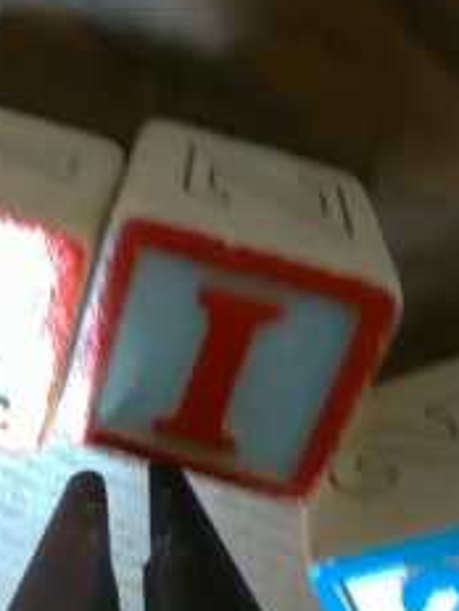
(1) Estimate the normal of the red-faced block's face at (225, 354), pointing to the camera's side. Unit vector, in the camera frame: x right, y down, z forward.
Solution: (-0.01, 0.47, -0.88)
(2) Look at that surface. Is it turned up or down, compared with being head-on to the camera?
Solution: down
